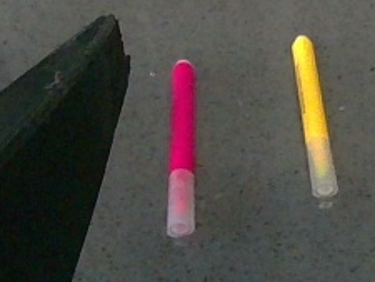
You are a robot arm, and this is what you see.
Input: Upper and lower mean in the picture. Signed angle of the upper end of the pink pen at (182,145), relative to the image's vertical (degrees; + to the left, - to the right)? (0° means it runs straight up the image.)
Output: -1
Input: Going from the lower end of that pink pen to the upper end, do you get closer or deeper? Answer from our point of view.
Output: Deeper
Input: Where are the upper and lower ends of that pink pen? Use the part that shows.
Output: (184,60) and (180,236)
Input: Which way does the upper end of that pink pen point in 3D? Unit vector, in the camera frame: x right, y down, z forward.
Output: (-0.01, -0.77, 0.64)
